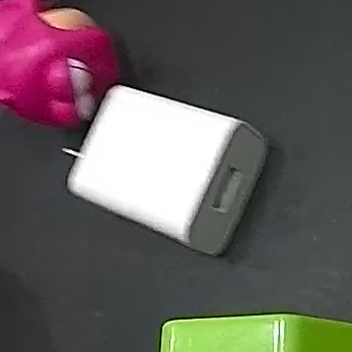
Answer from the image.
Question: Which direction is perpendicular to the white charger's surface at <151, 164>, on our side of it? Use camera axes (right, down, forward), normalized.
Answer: (-0.51, -0.31, -0.80)

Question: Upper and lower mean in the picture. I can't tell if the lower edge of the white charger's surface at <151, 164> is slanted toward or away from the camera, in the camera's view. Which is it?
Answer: Toward the camera

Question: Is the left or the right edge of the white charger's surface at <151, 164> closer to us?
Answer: The right edge

